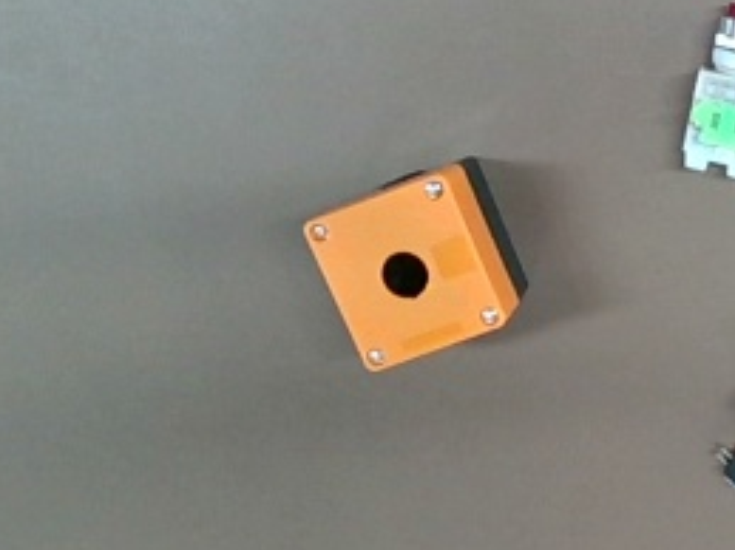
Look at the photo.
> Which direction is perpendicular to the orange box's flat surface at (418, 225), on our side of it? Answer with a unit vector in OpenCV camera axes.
(-0.30, 0.24, -0.92)
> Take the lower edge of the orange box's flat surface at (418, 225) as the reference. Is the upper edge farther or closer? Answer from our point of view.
closer
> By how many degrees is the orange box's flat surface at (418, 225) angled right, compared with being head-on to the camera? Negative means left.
-15
